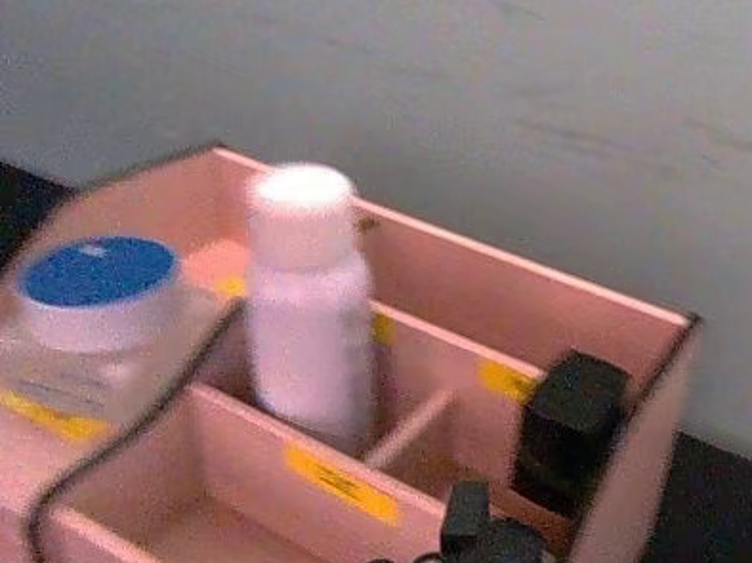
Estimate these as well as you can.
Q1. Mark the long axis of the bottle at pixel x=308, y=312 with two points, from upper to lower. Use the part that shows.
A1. x=287, y=164 and x=329, y=460

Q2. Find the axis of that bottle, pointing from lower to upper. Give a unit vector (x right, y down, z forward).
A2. [-0.08, -0.88, -0.48]

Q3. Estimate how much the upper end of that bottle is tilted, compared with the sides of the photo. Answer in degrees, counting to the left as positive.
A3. 8

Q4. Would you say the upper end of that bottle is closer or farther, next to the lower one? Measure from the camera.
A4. closer

